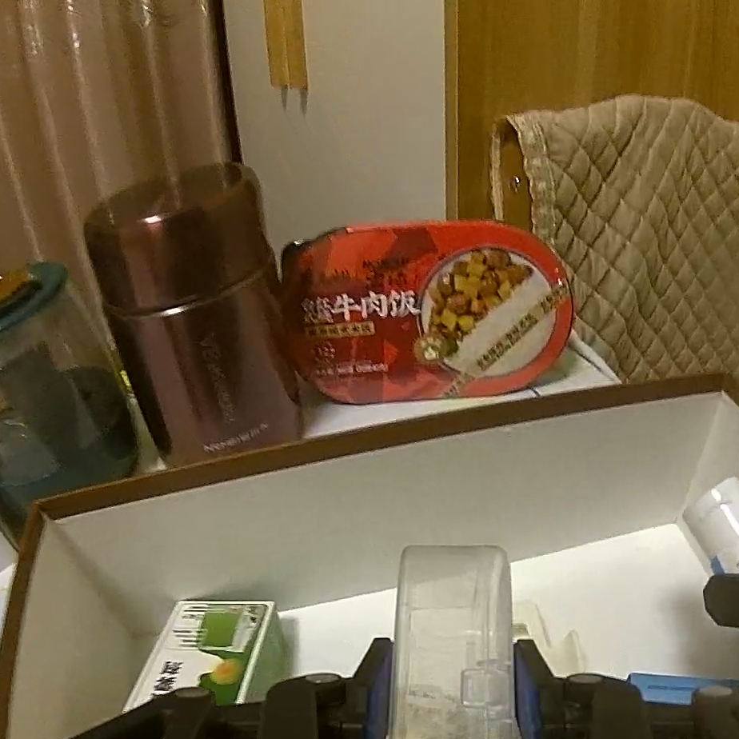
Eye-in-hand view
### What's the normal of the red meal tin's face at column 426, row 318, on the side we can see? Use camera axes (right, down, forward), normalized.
x=-0.05, y=0.32, z=-0.95

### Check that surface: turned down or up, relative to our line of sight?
down

